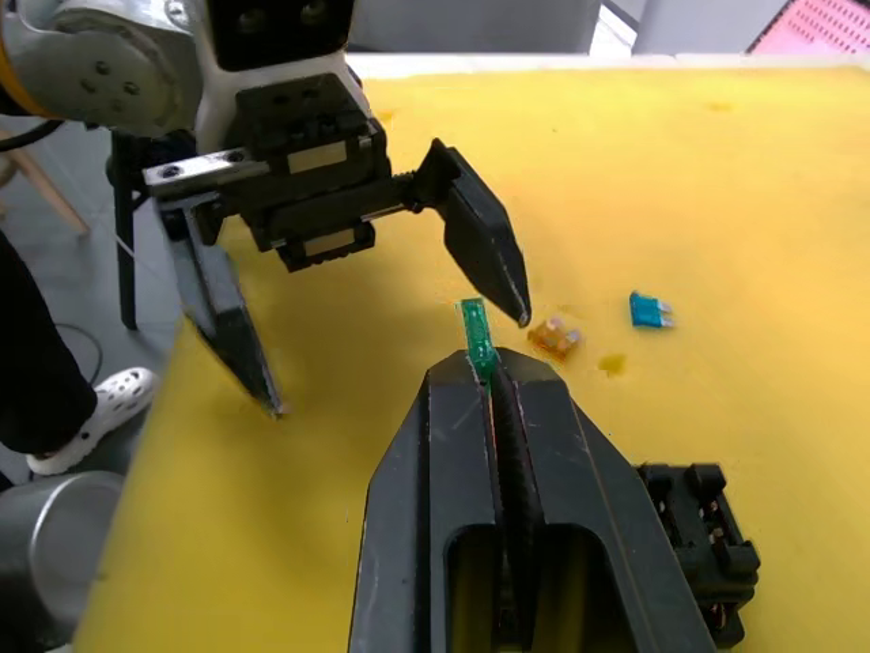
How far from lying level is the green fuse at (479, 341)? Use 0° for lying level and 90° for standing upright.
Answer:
7°
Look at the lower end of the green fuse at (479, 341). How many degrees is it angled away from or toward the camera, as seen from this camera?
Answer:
33° toward
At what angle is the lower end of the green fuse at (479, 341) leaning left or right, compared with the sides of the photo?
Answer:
13° right
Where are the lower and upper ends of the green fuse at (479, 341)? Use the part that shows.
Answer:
(488, 383) and (470, 299)
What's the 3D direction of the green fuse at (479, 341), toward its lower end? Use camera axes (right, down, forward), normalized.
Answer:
[0.13, 0.81, -0.58]
